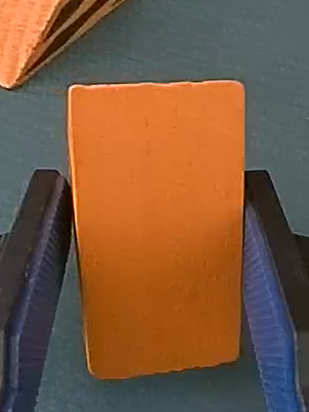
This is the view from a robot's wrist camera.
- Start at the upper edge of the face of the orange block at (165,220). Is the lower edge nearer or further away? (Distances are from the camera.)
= Further away
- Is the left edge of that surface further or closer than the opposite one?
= Closer
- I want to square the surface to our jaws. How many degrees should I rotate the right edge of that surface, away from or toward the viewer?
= Turn it 9° toward the viewer
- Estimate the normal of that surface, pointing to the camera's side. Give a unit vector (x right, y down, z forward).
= x=0.16, y=0.38, z=-0.91
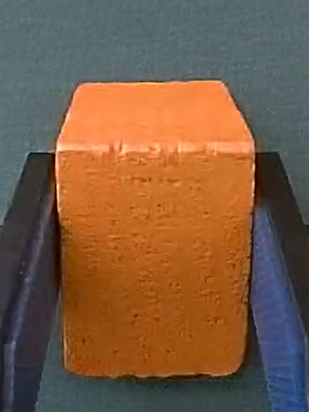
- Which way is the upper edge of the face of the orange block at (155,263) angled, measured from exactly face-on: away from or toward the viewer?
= Toward the viewer
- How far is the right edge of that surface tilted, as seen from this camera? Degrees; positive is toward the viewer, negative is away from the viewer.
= 0
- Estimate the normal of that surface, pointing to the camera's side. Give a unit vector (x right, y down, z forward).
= x=0.00, y=0.41, z=-0.91
